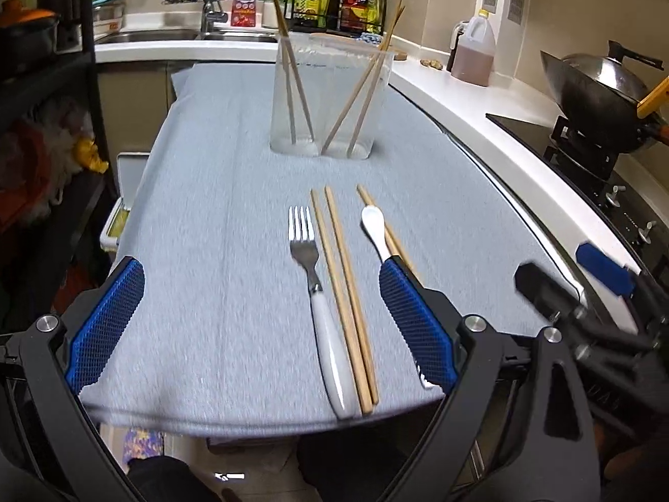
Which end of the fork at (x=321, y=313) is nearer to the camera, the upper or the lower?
The lower end
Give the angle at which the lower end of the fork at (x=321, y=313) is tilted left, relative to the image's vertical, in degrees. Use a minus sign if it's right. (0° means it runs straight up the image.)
-15
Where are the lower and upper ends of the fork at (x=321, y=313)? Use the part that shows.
(x=348, y=418) and (x=293, y=206)
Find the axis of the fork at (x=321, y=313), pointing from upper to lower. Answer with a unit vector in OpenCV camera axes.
x=0.26, y=0.69, z=-0.67
